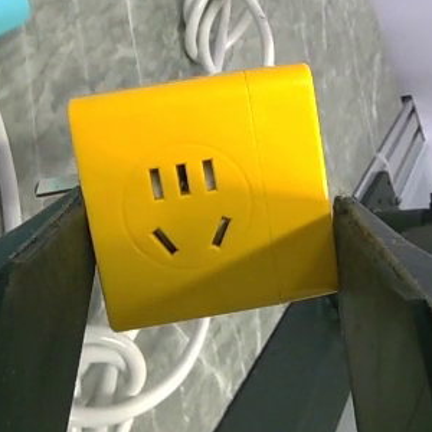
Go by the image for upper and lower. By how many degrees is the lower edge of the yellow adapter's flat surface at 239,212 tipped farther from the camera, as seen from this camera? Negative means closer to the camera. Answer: 13
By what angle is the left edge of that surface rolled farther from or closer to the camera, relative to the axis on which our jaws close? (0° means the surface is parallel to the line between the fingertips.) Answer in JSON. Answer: {"direction": "closer", "degrees": 4}
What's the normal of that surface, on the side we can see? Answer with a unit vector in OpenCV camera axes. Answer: x=0.02, y=0.22, z=-0.97
